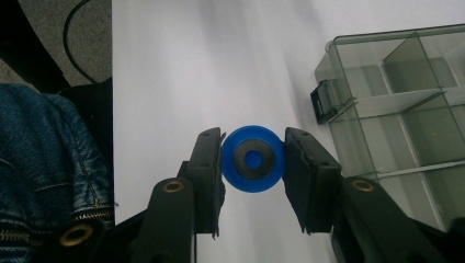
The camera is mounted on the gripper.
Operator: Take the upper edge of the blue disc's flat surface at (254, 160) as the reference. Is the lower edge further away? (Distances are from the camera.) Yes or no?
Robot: Yes
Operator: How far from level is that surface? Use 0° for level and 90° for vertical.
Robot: 22°
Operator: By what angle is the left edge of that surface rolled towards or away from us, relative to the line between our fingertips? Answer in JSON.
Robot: {"direction": "away", "degrees": 1}
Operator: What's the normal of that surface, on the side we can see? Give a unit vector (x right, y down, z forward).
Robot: (0.00, 0.08, -1.00)
